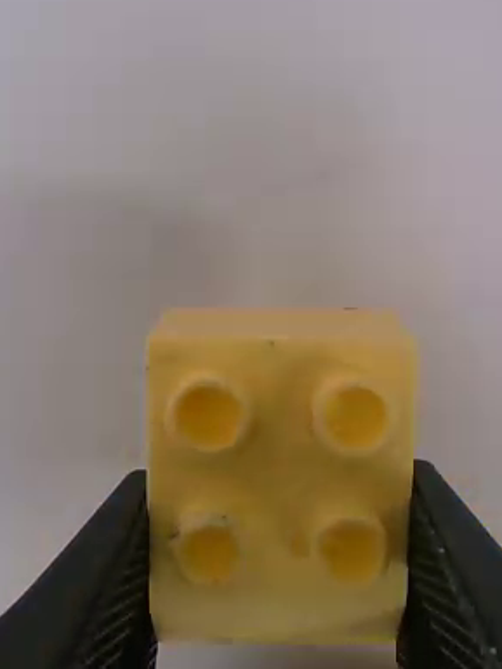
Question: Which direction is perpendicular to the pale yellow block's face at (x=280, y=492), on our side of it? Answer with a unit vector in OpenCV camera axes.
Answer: [-0.03, 0.17, -0.99]

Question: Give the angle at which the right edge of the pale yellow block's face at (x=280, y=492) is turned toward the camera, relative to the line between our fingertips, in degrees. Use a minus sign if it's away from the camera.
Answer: 0

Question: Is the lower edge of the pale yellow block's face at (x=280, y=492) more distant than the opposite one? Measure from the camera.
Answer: yes

